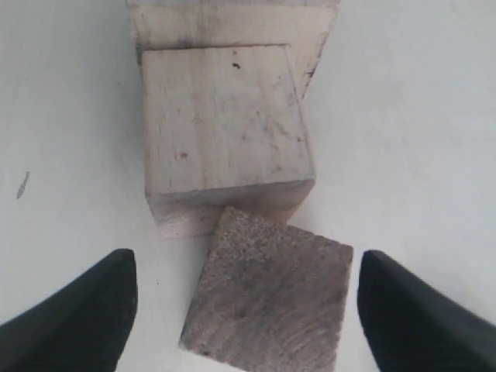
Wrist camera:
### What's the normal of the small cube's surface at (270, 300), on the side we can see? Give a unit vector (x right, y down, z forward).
(0.02, -0.41, -0.91)

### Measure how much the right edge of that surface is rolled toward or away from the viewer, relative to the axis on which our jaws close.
0 degrees.

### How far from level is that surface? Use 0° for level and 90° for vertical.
5 degrees.

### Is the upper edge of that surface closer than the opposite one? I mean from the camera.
No.

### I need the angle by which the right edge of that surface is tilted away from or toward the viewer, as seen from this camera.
Away from the viewer by 4 degrees.

